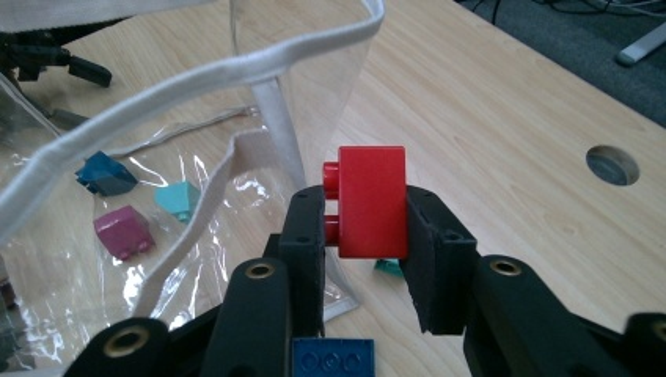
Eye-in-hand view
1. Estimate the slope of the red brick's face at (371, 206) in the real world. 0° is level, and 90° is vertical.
21°
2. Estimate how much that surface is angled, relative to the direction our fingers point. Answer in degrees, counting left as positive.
2
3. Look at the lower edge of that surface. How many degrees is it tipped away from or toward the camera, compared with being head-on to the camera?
5° toward
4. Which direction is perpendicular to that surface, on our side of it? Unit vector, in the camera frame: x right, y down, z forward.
x=-0.03, y=-0.14, z=-0.99
